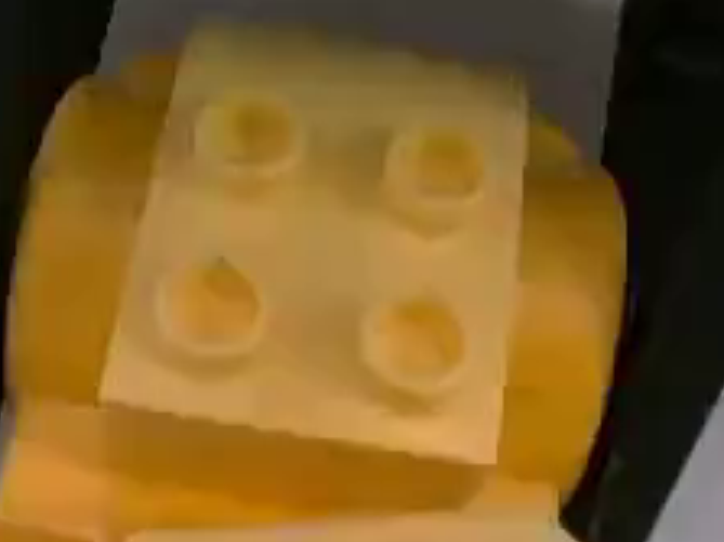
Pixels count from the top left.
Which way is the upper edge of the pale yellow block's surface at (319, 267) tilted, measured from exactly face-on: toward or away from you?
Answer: away from me
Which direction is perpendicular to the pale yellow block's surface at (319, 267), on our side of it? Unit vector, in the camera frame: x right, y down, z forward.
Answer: [0.07, -0.41, -0.91]
